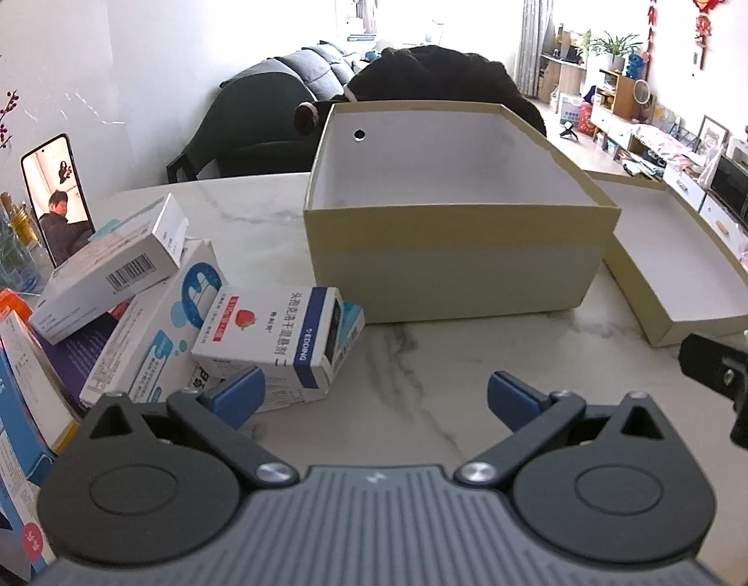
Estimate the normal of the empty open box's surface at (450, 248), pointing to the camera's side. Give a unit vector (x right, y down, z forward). (0.05, 0.71, -0.70)
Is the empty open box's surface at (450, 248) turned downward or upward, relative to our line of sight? down
